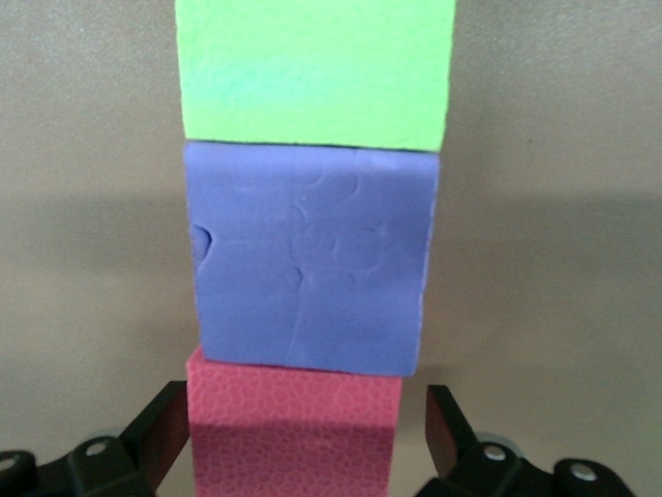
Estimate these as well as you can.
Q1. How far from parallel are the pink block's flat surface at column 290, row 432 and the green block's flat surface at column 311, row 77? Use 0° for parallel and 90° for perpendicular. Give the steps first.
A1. Normal (right, down, forward): (-0.06, 0.27, -0.96)
Other normal: (-0.05, 0.31, -0.95)
Result: 2°

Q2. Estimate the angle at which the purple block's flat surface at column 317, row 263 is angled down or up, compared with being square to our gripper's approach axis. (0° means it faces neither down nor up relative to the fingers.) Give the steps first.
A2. Normal (right, down, forward): (-0.06, 0.31, -0.95)
Fingers: (0.01, -0.08, 1.00)
Result: 14° down

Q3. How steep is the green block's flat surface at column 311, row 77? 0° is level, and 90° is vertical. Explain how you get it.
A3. Normal (right, down, forward): (-0.05, 0.31, -0.95)
Up: (-0.06, 0.30, -0.95)
Result: 1°

